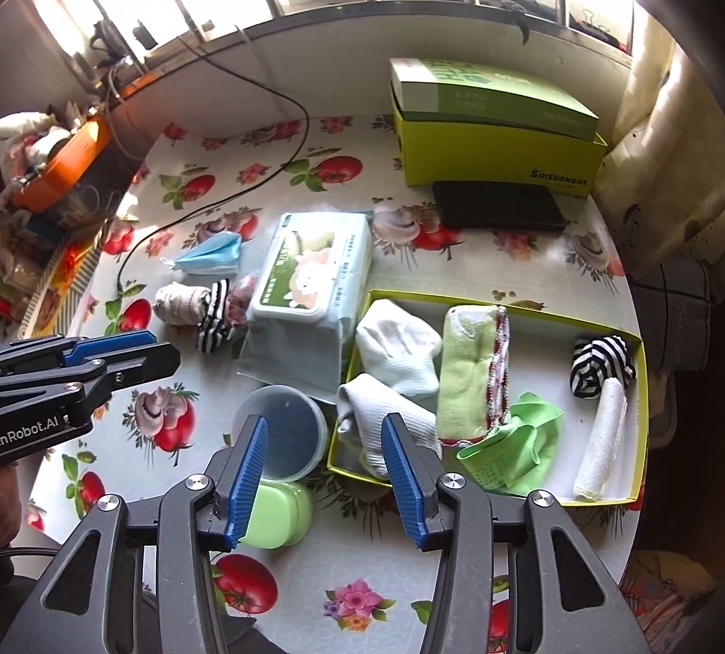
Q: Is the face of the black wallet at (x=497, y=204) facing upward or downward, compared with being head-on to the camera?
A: up
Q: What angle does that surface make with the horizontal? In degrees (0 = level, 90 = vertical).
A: 1 degree
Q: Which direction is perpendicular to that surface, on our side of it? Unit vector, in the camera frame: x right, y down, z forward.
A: x=-0.13, y=-0.40, z=-0.91
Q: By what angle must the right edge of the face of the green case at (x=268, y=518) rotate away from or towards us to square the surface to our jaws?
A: turn it away from us by 11 degrees
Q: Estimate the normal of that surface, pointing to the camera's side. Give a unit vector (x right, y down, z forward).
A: x=-0.07, y=-0.41, z=-0.91
